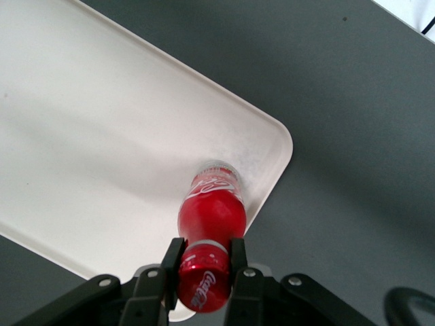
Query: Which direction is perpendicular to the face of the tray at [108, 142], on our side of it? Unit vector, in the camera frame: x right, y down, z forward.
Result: (0.03, 0.08, -1.00)
